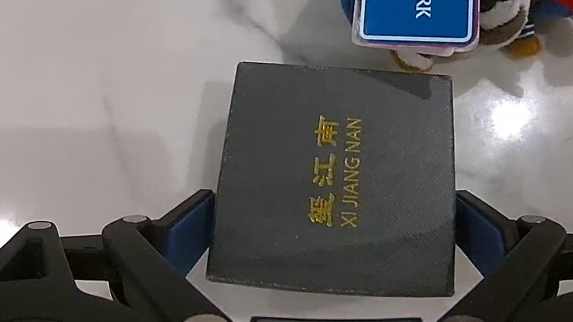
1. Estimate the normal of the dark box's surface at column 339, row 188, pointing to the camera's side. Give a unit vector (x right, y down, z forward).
x=-0.10, y=-0.24, z=-0.97
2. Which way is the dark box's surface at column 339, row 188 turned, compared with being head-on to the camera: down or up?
Up
